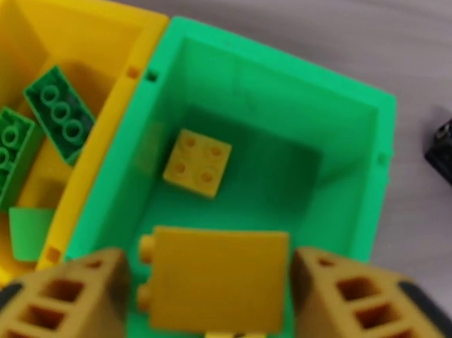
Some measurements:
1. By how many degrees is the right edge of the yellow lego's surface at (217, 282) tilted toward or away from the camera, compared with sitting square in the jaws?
1 degree toward the camera
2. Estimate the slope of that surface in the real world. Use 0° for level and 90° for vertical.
5 degrees
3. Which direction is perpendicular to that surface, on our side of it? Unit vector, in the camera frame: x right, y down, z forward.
x=0.01, y=-0.15, z=-0.99
